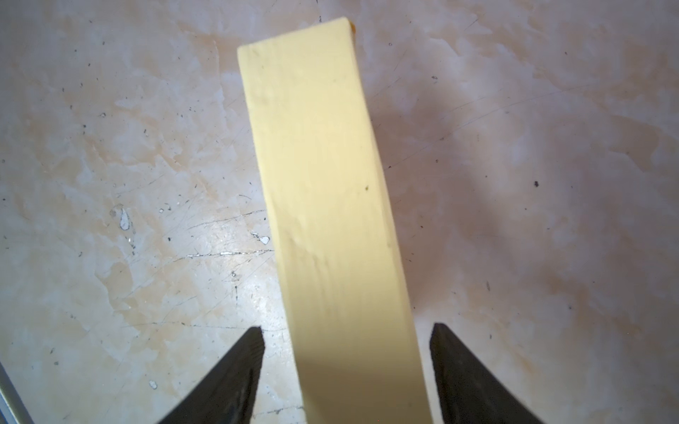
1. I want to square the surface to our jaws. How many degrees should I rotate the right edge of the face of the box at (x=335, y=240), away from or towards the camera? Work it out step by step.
Normal (right, down, forward): x=-0.08, y=0.01, z=-1.00
Line between the fingertips: x=1.00, y=0.00, z=-0.01
Result: turn it 4° away from the camera
